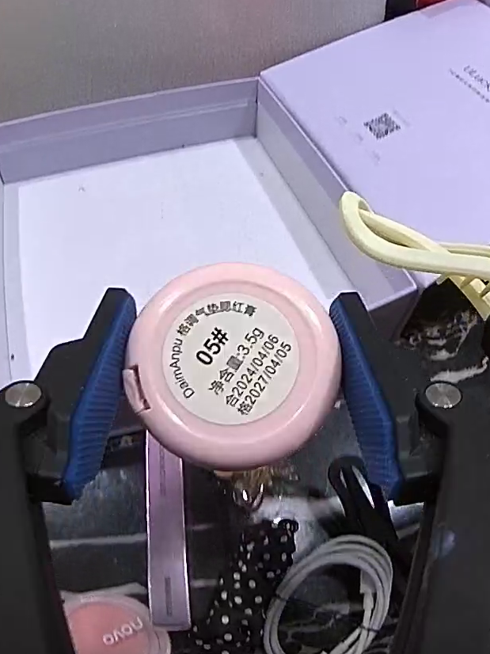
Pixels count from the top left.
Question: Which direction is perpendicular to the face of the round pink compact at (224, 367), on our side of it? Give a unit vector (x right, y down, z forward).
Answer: [0.03, -0.25, -0.97]

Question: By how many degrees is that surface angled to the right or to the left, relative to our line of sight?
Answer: 0°

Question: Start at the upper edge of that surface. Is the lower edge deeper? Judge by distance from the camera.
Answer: no

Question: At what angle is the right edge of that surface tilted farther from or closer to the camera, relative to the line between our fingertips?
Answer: 1° closer

